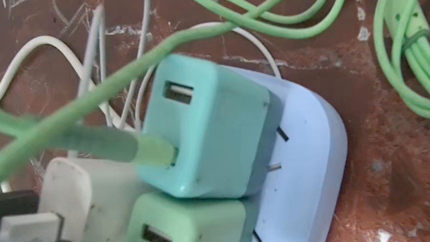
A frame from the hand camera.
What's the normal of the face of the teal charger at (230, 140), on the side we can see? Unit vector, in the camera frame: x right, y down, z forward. [0.70, 0.19, -0.69]
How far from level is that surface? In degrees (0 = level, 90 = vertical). 85°.
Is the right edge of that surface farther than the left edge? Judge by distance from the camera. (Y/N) Y
